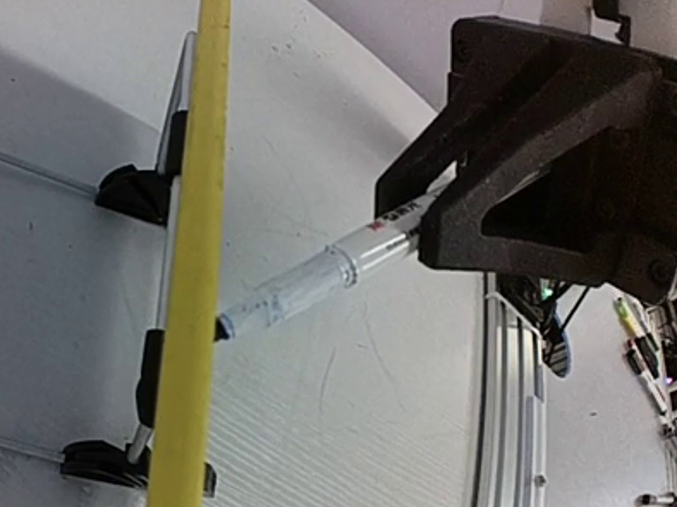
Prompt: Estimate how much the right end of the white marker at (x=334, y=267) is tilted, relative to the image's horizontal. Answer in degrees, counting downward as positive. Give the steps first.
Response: Ends: right (x=450, y=197); left (x=217, y=336)
Result: -31

